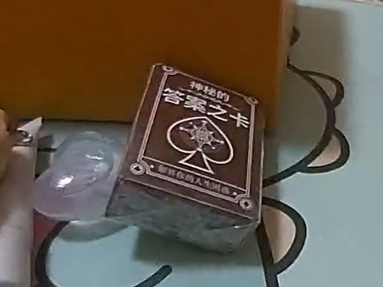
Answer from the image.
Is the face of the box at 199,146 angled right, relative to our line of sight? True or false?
true
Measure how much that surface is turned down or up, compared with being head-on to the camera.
up by 44 degrees
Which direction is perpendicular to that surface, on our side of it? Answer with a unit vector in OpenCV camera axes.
[0.30, -0.67, -0.68]
